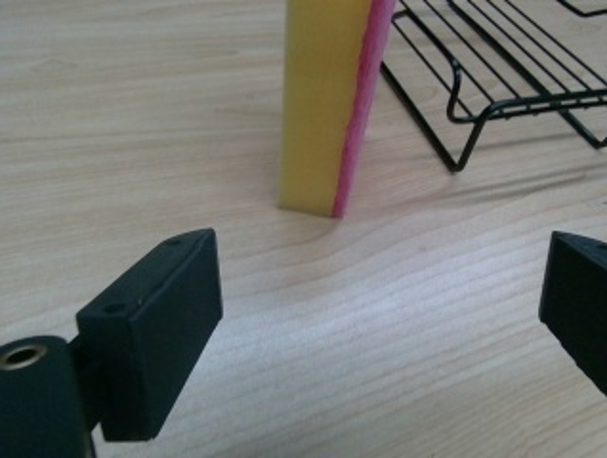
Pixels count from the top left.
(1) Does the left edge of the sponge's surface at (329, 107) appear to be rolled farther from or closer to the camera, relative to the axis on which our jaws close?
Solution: Farther
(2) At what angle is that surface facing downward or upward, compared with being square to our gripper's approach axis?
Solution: Down by 34°
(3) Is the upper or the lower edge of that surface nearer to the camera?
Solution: Upper
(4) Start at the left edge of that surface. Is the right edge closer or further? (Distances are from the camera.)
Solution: Closer
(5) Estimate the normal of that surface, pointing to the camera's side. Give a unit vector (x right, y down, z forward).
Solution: x=-0.22, y=0.77, z=-0.60
